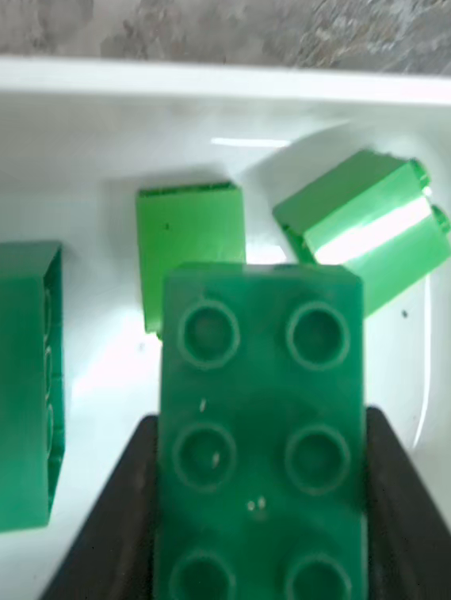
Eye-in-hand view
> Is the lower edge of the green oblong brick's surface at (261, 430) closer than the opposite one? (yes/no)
no
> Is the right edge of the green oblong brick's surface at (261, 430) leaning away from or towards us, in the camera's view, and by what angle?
1° towards
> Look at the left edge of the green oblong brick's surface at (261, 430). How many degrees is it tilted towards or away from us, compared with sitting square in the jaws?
3° away
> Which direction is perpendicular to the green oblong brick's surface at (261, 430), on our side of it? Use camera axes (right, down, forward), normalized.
[-0.09, 0.18, -0.98]
